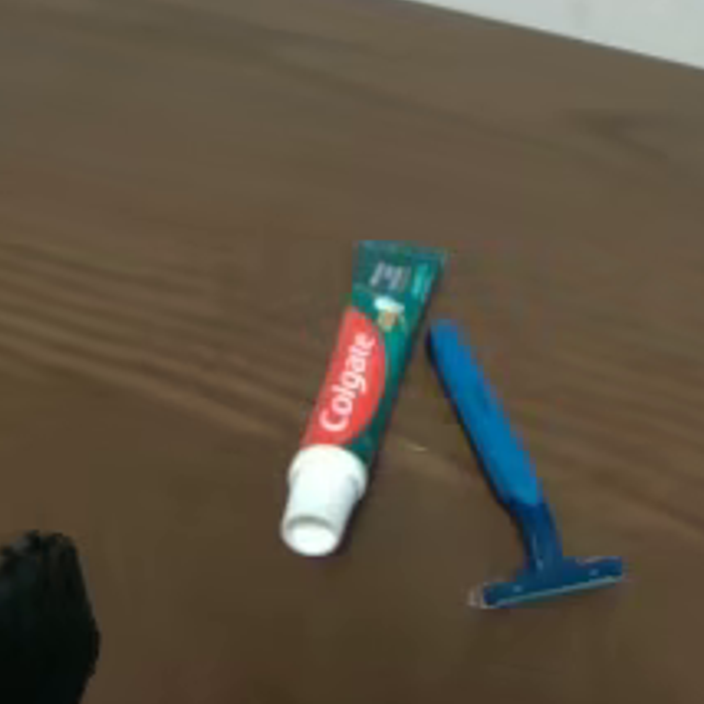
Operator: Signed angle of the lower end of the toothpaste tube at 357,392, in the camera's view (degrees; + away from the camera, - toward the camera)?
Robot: -50
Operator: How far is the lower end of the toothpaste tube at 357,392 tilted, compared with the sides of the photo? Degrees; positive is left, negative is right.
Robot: 19
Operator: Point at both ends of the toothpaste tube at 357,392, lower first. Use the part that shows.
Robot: 303,553 and 408,241
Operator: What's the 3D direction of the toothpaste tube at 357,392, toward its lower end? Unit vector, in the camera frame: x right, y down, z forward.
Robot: x=-0.21, y=0.60, z=-0.77
